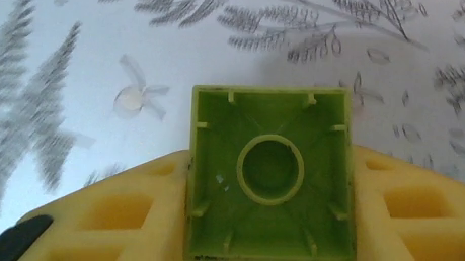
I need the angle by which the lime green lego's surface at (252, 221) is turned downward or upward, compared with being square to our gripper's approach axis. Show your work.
Normal (right, down, forward): [-0.16, -0.03, -0.99]
Fingers: [0.05, -0.65, 0.75]
Result: 42° upward.
